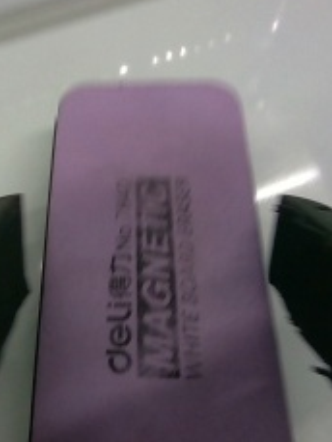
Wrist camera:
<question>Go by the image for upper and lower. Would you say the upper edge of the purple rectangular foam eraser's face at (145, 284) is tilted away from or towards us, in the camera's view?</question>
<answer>Away</answer>
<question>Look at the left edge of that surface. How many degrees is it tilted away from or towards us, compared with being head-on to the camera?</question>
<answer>5 degrees towards</answer>
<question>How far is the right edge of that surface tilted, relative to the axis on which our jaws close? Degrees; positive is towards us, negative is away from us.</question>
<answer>0</answer>
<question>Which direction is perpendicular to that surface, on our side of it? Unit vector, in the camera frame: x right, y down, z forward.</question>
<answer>(0.12, -0.40, -0.91)</answer>
